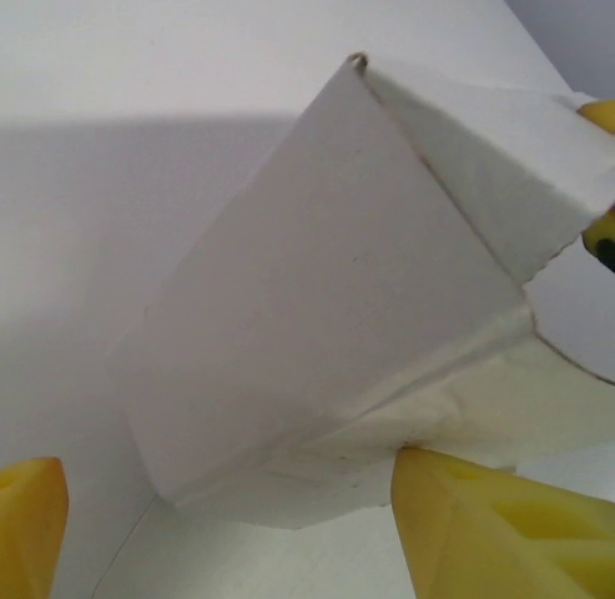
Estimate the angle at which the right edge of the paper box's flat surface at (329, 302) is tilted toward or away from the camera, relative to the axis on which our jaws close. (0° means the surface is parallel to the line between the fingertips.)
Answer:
Toward the camera by 45 degrees
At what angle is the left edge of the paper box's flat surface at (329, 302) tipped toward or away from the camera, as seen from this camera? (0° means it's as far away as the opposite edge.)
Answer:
Away from the camera by 33 degrees
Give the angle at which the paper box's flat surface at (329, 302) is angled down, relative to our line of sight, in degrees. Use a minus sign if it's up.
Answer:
5
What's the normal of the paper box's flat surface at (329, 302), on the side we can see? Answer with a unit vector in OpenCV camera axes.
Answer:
(-0.57, 0.07, -0.82)
